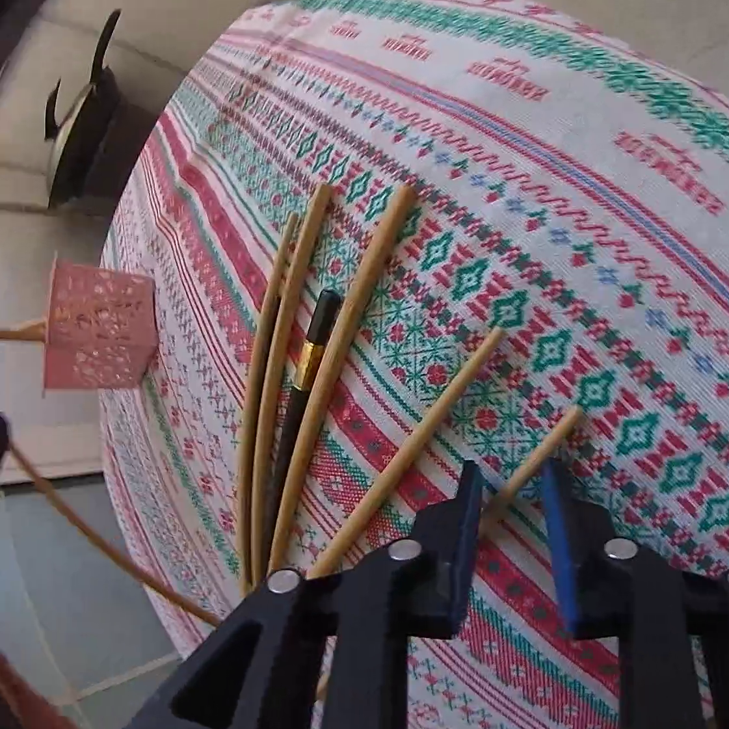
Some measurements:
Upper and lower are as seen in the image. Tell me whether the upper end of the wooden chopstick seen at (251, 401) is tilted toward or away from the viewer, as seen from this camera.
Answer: toward the viewer
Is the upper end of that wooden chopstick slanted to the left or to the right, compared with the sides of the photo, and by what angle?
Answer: 7 deg to the right
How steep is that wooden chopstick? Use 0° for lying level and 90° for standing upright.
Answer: 1 deg
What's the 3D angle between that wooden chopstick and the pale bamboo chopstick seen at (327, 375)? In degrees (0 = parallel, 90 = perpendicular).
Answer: 12 deg
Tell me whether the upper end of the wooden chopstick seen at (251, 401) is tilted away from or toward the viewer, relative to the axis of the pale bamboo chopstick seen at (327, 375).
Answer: away from the viewer
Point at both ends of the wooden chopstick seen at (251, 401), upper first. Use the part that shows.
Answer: (296, 213) and (246, 594)
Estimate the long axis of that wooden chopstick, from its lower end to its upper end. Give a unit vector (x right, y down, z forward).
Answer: [0.23, -0.96, -0.14]
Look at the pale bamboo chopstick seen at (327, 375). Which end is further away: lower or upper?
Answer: the lower end
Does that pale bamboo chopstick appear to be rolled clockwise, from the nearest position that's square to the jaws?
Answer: yes
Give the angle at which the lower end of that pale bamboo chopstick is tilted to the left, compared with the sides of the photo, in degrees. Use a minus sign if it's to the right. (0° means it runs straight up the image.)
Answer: 19
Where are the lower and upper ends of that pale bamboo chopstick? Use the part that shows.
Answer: (274, 573) and (410, 187)
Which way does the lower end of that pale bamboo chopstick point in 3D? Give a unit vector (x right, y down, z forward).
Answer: [-0.36, 0.89, 0.28]
